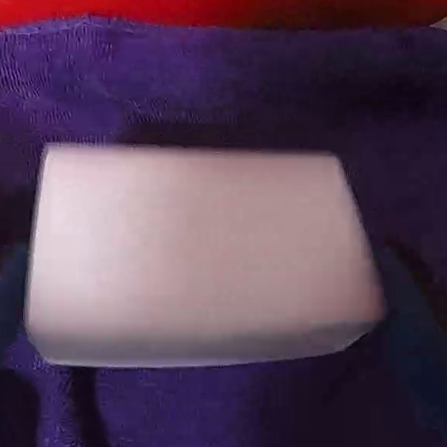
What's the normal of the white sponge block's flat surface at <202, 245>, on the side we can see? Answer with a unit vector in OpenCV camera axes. x=0.23, y=-0.37, z=-0.90
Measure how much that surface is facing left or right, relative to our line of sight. Right by 12°
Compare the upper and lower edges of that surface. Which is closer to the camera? The lower edge
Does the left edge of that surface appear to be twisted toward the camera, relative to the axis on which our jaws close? Yes
